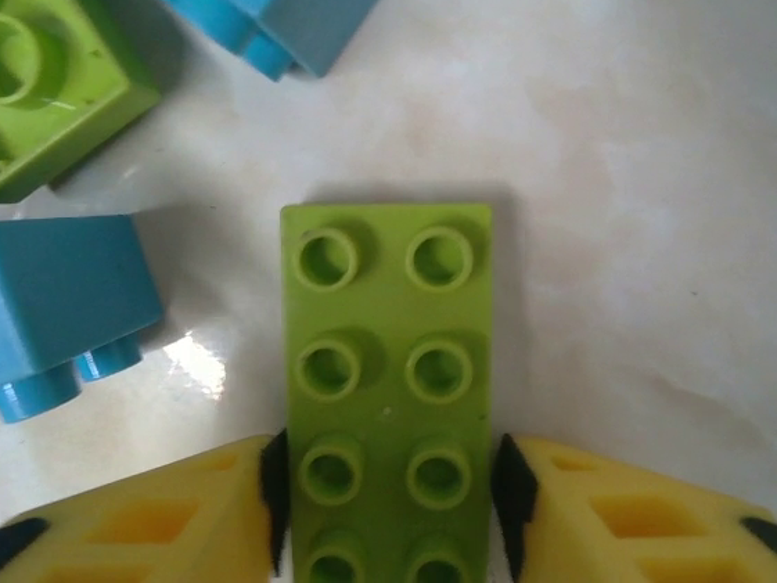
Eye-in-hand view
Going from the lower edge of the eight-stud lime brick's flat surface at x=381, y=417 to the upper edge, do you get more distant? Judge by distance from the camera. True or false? False.
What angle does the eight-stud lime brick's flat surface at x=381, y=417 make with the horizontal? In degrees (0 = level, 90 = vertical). 2 degrees.
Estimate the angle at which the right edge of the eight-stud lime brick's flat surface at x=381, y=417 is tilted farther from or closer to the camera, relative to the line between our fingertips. Closer by 3 degrees.
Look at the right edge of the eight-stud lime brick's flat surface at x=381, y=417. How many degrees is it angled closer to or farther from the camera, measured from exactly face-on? Closer by 4 degrees.
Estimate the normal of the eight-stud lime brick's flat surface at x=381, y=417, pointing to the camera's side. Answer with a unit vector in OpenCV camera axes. (-0.05, 0.15, -0.99)
